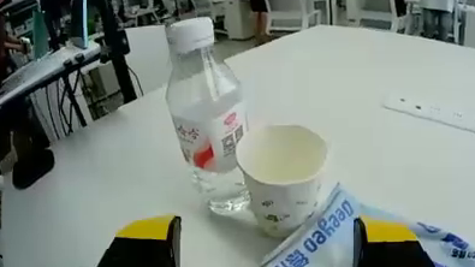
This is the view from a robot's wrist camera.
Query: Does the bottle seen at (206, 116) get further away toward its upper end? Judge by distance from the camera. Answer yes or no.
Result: no
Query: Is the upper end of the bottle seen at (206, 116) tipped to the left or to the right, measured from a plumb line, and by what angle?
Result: 2° right
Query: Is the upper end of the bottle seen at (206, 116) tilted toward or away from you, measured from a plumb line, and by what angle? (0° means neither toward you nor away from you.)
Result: 10° away
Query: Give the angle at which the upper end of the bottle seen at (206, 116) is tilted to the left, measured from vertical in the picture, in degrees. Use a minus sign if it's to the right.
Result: 12
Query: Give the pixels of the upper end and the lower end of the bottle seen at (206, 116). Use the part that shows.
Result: (188, 19) and (229, 213)
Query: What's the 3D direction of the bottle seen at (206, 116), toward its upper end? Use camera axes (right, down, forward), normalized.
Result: (-0.17, -0.91, -0.38)
